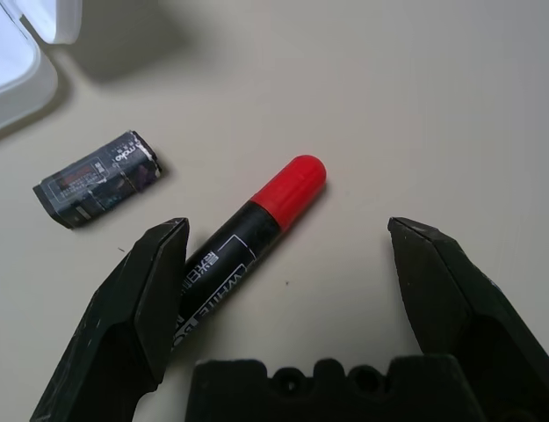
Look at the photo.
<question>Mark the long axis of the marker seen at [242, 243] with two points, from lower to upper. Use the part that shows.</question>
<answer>[161, 333] and [318, 159]</answer>
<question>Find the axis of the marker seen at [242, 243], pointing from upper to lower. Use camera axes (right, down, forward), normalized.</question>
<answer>[-0.63, 0.71, -0.32]</answer>
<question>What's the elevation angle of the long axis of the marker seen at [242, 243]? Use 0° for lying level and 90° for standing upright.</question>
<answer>1 degree</answer>
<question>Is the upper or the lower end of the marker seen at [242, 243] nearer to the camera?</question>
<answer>the lower end</answer>
